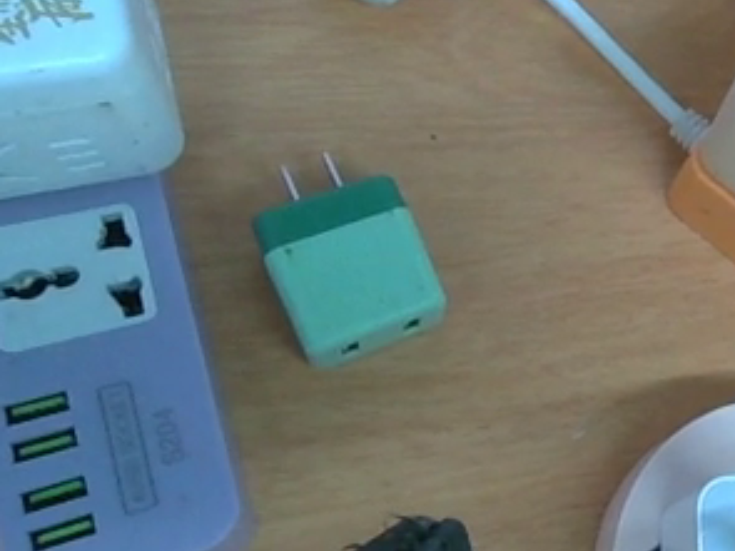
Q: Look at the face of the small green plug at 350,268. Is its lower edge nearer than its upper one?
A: Yes.
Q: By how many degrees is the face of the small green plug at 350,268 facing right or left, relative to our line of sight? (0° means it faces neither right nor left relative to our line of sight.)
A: Left by 2 degrees.
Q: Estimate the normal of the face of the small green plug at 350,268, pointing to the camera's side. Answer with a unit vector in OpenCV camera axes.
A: x=-0.02, y=-0.30, z=-0.95
